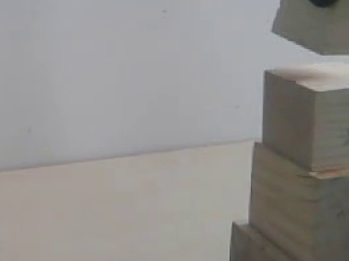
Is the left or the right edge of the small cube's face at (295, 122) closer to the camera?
right
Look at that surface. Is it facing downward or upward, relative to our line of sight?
down
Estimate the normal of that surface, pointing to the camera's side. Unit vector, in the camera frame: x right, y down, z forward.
[-0.90, 0.13, -0.42]
